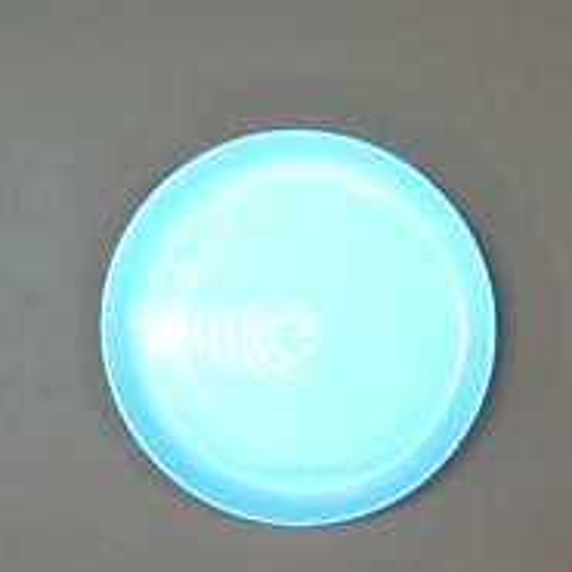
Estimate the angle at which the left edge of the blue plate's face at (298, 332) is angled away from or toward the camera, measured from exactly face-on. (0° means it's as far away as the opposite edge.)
7 degrees away
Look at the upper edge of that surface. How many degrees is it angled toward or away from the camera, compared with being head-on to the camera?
4 degrees away
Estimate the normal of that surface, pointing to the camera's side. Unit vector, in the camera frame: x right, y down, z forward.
[-0.13, -0.10, -0.99]
